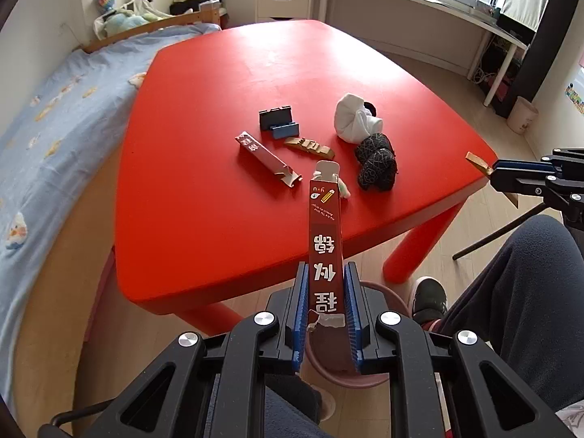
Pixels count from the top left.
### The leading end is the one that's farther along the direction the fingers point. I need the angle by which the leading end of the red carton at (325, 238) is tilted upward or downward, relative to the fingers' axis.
Upward by 44 degrees.

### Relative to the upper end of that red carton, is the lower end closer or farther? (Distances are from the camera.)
Closer.

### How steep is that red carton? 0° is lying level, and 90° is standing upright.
4 degrees.

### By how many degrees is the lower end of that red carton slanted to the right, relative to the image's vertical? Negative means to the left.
1

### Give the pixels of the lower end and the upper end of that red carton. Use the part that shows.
(327, 315) and (324, 160)

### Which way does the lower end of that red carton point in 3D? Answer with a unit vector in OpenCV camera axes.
x=-0.05, y=0.88, z=-0.47

